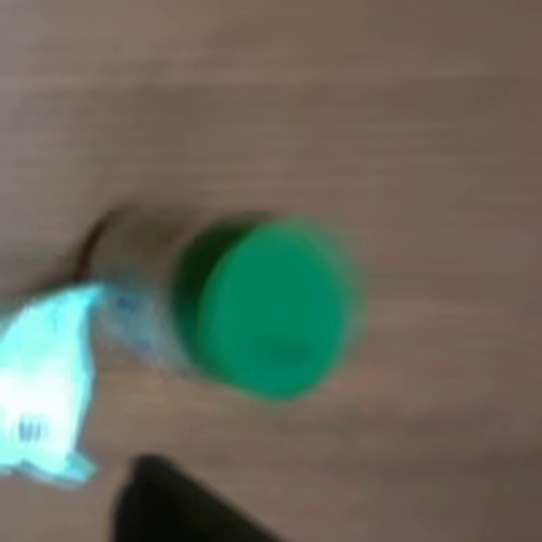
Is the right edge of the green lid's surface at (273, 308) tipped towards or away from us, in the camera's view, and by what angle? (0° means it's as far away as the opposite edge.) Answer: away by 43°
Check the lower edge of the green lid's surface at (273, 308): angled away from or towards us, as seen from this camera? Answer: away
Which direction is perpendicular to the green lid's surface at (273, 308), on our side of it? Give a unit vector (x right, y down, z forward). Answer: (0.67, 0.12, -0.73)
